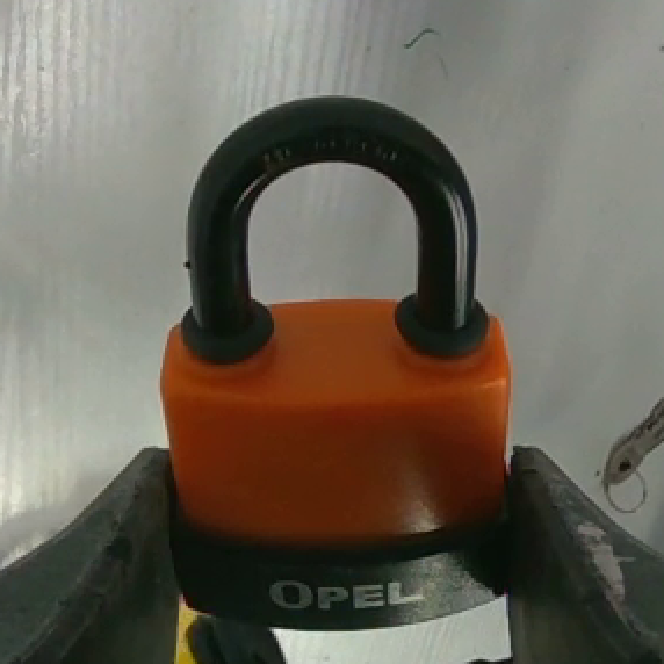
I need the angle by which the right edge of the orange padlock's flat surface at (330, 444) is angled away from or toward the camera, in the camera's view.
Away by 3 degrees.
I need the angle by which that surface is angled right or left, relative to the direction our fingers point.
Right by 4 degrees.
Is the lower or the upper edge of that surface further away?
Lower.
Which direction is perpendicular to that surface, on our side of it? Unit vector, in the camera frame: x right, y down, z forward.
(0.04, 0.45, -0.89)
